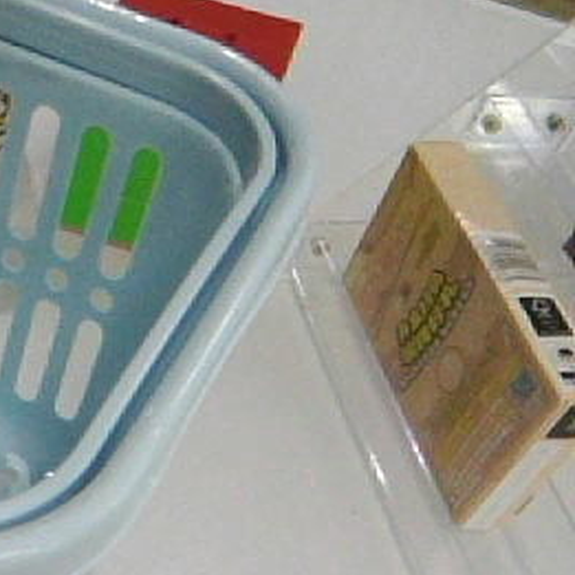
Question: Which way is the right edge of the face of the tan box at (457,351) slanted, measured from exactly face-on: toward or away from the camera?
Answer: Toward

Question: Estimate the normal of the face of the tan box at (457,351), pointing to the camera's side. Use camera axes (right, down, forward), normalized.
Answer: x=-0.90, y=-0.03, z=-0.44

